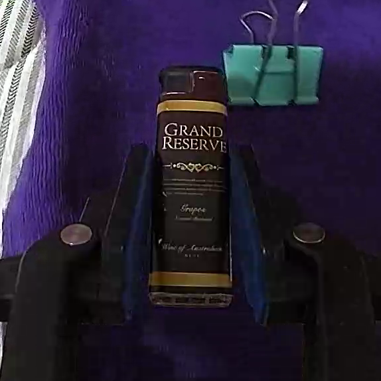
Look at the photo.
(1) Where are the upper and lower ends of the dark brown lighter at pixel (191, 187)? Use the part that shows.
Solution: (190, 66) and (192, 307)
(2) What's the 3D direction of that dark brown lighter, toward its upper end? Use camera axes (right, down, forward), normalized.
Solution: (-0.01, -0.97, 0.26)
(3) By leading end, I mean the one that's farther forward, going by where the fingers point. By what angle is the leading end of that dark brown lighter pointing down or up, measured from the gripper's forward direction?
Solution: 40 deg up
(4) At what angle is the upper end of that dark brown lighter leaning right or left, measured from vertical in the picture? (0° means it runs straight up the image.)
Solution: 0 deg
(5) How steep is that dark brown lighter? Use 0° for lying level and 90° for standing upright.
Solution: 2 deg
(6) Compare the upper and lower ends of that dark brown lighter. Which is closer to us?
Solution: The lower end
